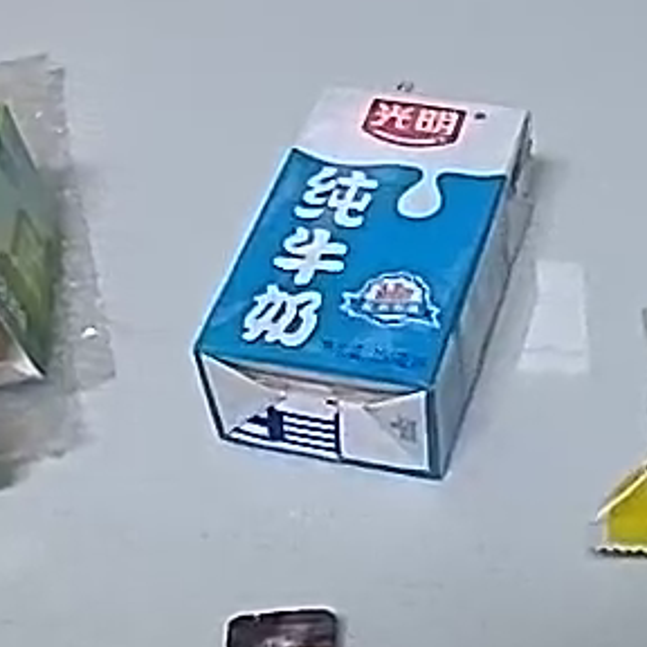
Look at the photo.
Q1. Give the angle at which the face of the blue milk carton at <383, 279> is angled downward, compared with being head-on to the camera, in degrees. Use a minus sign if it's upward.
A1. -44

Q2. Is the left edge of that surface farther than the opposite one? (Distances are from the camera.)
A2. Yes.

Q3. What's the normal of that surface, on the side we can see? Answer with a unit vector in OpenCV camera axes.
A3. x=-0.15, y=-0.67, z=-0.73

